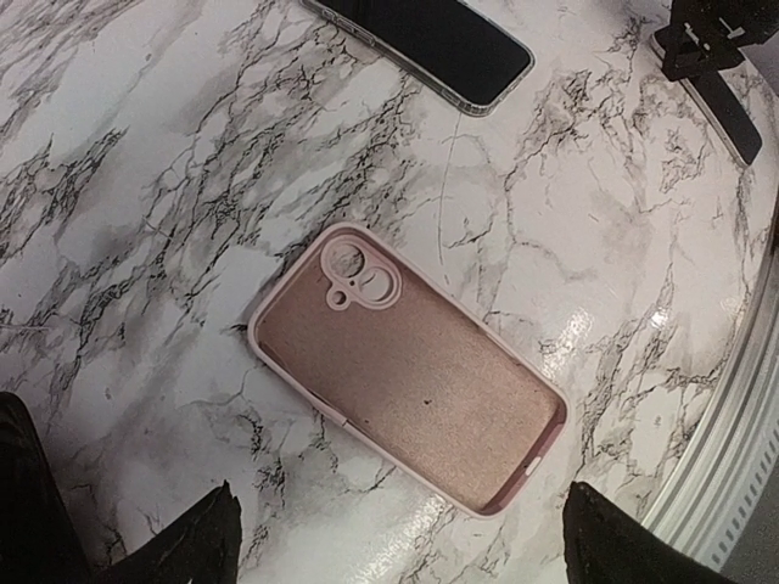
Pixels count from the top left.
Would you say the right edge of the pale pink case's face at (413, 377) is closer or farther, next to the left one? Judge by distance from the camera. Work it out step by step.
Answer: Normal (right, down, forward): x=0.13, y=-0.17, z=-0.98
Result: Farther.
